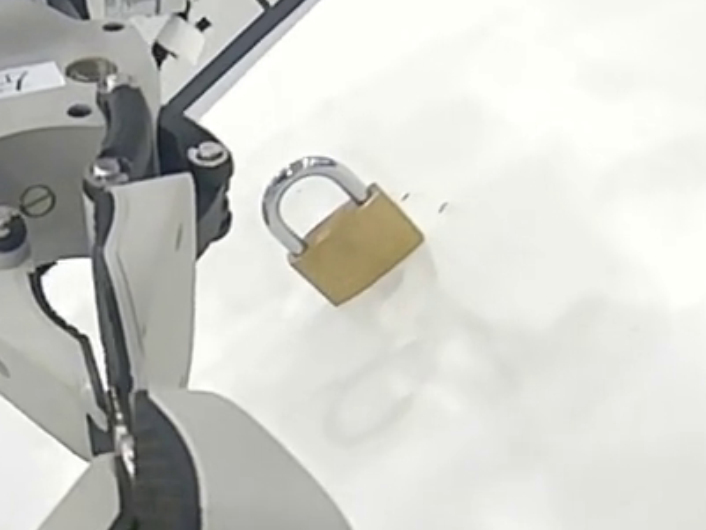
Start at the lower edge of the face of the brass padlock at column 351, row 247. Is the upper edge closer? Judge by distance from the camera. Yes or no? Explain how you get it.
Normal (right, down, forward): (0.25, 0.42, -0.87)
Result: Yes.
